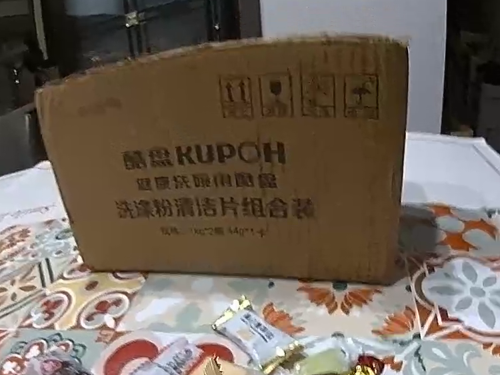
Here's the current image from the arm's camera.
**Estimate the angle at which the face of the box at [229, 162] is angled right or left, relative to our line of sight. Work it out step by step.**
Normal (right, down, forward): [-0.28, 0.41, -0.87]
Result: left by 20°

